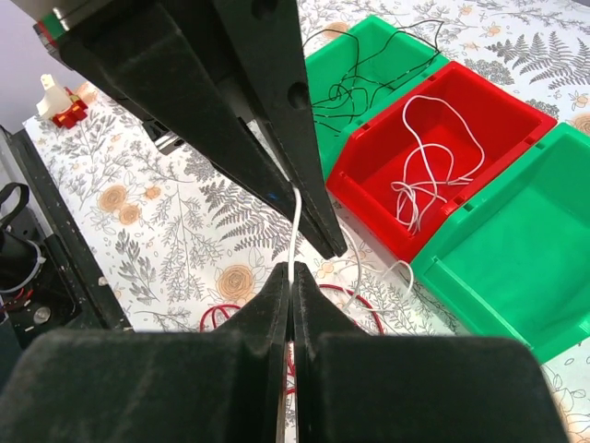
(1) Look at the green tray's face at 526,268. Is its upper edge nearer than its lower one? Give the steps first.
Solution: Normal (right, down, forward): [-0.16, -0.45, -0.88]
Result: no
